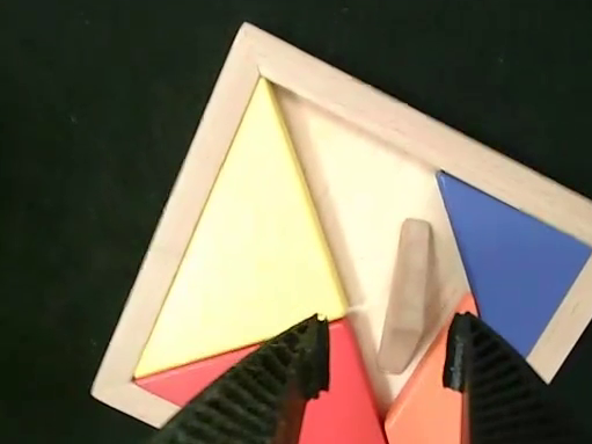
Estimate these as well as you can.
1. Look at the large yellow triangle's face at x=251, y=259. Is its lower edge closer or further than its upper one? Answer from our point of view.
Further.
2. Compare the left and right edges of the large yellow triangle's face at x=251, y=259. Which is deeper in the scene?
Left.
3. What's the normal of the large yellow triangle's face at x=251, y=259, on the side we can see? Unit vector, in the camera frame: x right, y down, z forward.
x=-0.18, y=0.12, z=-0.98
